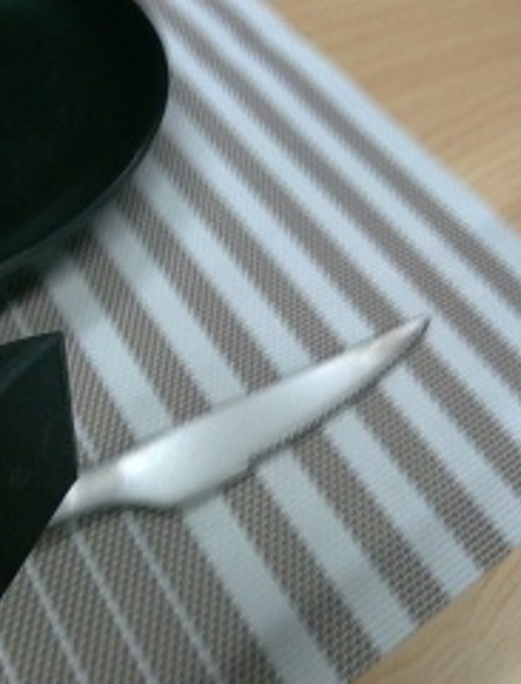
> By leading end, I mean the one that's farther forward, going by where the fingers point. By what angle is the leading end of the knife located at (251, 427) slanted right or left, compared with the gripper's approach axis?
61° right
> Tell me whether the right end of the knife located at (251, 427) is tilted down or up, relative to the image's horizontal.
up
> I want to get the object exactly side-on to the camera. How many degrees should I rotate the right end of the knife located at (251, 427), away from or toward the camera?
turn it 15° toward the camera
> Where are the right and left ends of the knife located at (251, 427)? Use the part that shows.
(434, 331) and (52, 530)
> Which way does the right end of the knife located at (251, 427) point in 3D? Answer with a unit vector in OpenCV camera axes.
x=0.86, y=-0.40, z=0.31
